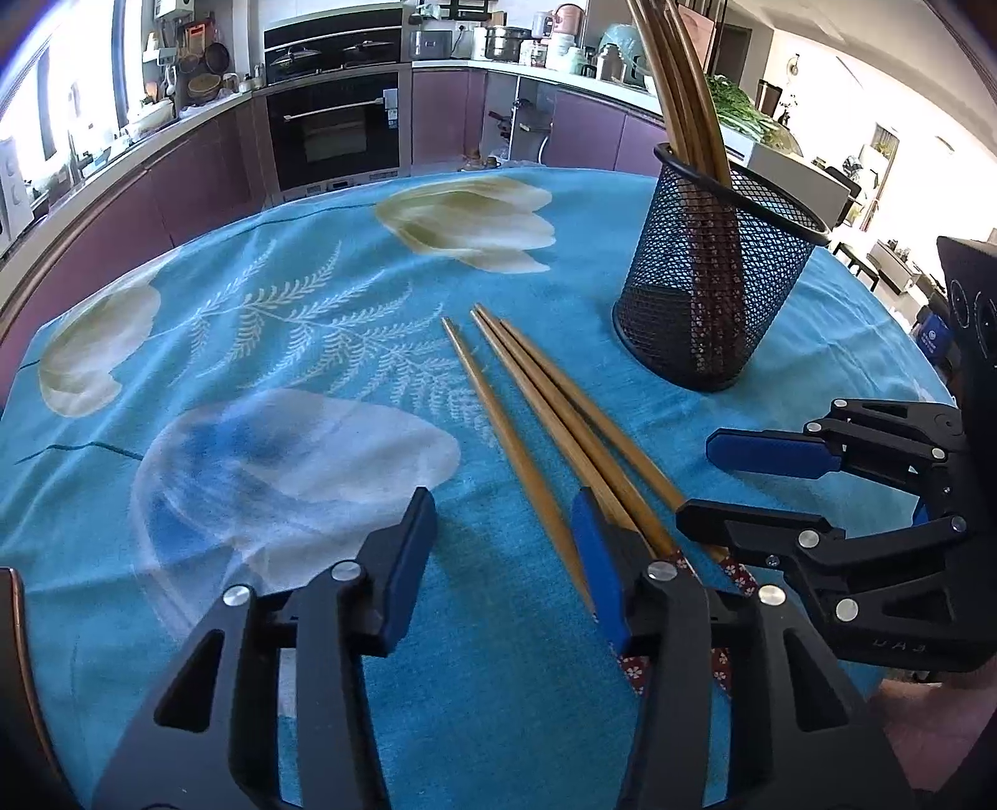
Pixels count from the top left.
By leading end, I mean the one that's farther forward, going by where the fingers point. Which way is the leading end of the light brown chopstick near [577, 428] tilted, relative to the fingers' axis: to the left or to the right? Left
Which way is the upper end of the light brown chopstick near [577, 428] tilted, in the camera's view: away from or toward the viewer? Away
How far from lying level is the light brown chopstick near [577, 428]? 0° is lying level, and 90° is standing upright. 2 degrees
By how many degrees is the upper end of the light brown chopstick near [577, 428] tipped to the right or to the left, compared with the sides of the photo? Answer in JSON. {"direction": "left", "degrees": 38}
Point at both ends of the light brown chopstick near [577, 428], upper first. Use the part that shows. [477, 303] and [673, 555]
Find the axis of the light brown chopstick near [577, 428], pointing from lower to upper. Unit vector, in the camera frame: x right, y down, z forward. (-0.48, -0.71, 0.52)
